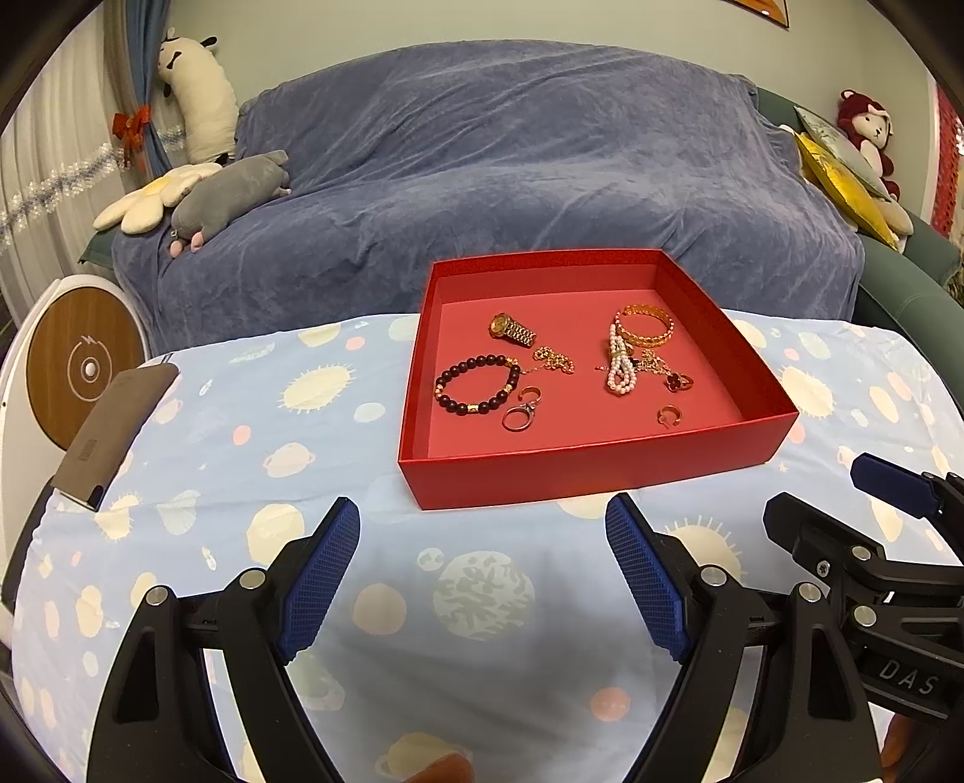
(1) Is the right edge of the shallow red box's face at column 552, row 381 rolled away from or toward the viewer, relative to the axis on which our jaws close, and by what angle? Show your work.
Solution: Normal (right, down, forward): (-0.10, -0.71, -0.70)
Line between the fingertips: (1.00, 0.01, 0.01)
Result: toward by 6 degrees
